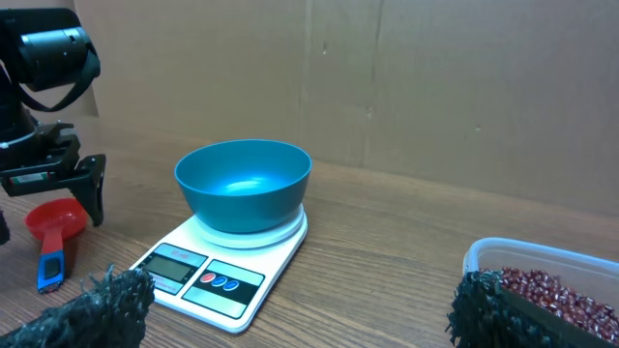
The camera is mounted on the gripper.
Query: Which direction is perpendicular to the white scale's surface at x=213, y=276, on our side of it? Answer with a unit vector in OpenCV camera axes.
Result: x=-0.01, y=-0.86, z=-0.51
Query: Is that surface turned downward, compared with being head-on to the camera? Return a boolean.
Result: false
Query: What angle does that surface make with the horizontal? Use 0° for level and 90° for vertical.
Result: 6 degrees
